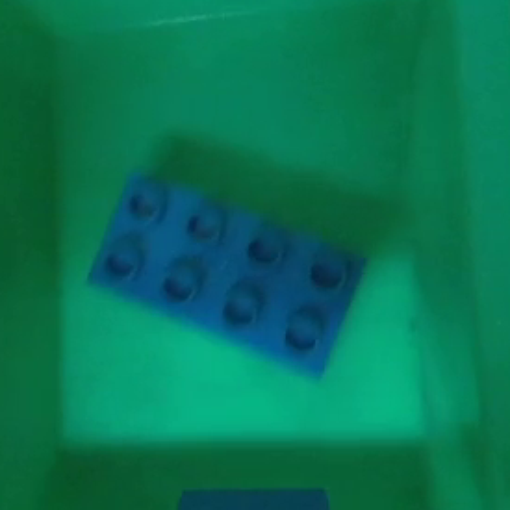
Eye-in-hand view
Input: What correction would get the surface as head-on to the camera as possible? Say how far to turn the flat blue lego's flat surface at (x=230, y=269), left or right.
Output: turn it 7 deg right
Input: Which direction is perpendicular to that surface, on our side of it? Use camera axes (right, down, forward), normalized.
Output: (-0.09, -0.12, -0.99)
